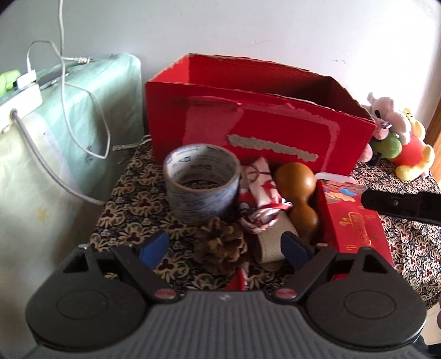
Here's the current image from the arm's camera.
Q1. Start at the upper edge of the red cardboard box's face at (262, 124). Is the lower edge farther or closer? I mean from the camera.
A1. farther

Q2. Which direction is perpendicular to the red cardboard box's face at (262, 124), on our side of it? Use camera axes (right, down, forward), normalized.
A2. [-0.14, 0.69, -0.71]

